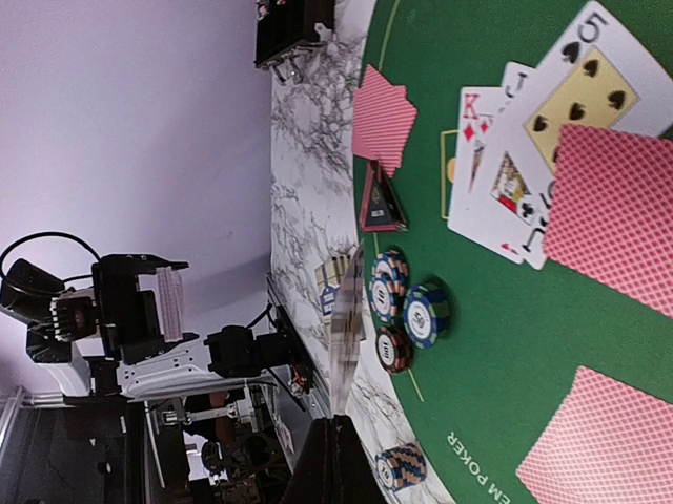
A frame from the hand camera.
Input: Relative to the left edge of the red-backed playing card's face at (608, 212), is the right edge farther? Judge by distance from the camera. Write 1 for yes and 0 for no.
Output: 0
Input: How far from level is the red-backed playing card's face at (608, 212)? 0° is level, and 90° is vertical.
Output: 1 degree
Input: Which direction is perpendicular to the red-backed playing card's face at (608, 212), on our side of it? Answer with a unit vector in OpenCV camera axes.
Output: (-0.92, 0.10, -0.37)
